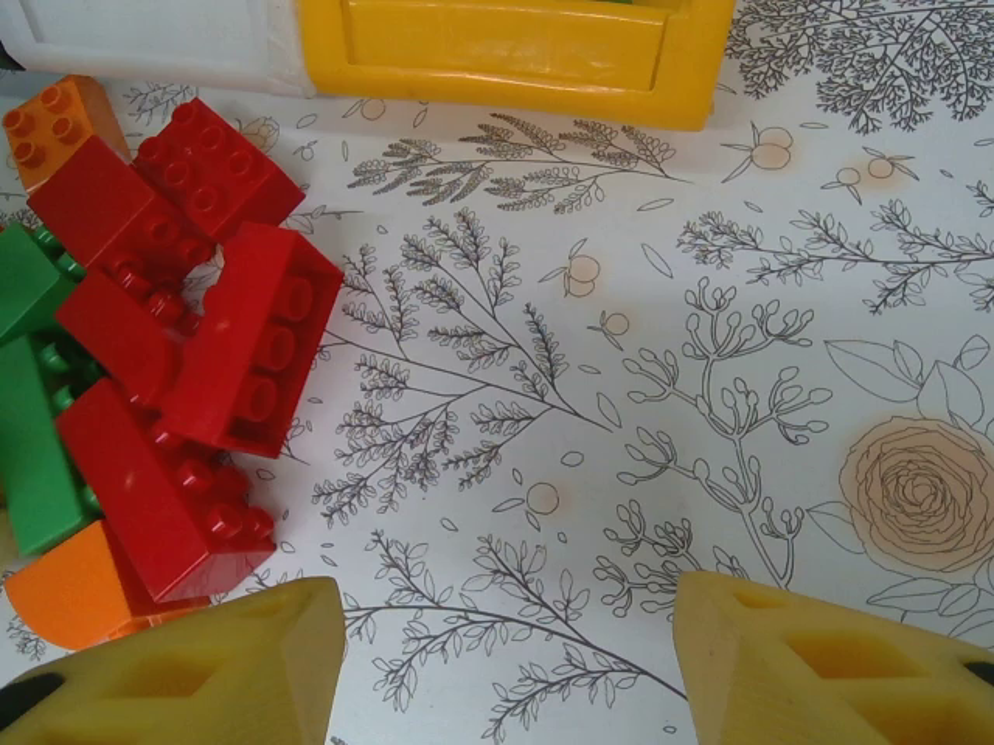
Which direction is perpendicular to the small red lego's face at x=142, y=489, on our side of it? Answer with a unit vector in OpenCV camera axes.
(-0.19, -0.25, -0.95)
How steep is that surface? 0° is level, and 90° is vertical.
0 deg
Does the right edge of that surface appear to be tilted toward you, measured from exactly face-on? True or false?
true
